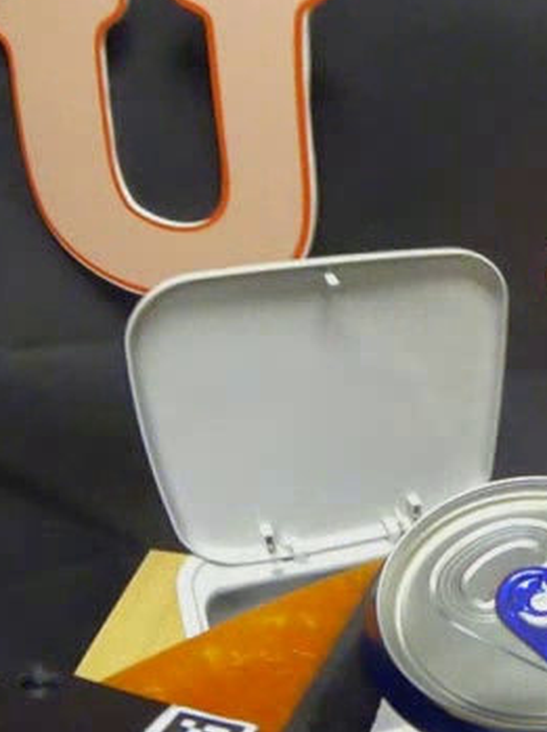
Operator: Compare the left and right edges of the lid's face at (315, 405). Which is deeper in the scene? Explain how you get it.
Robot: Normal (right, down, forward): x=0.25, y=0.43, z=-0.87
Result: right
